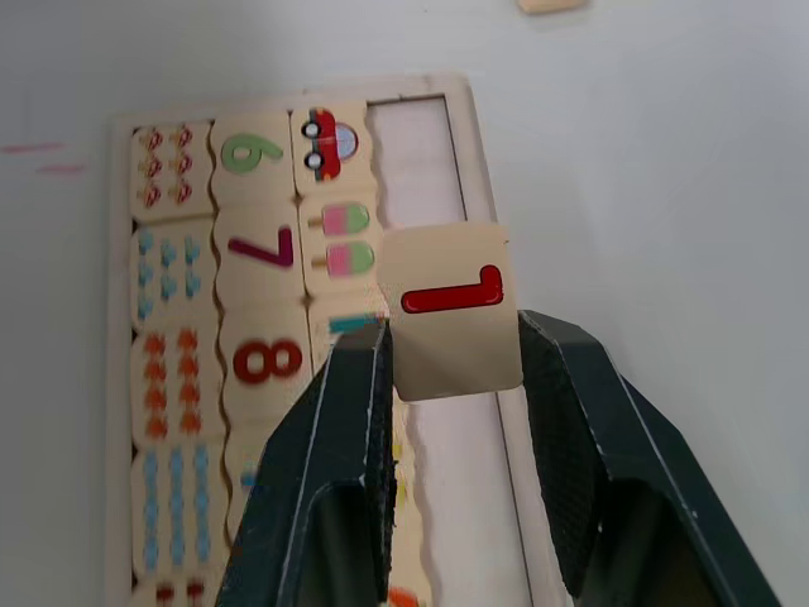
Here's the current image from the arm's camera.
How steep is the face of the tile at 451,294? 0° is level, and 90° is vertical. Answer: 3°
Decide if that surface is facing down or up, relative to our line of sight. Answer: up
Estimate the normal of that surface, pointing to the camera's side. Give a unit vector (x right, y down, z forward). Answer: (-0.02, -0.23, -0.97)
